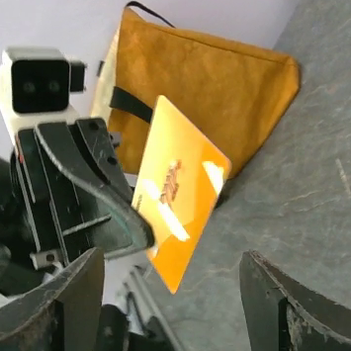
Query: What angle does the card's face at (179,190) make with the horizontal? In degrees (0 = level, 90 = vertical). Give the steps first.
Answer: Normal (right, down, forward): [-0.80, 0.07, -0.60]
Up: [-0.81, -0.47, -0.34]
Result: 34 degrees
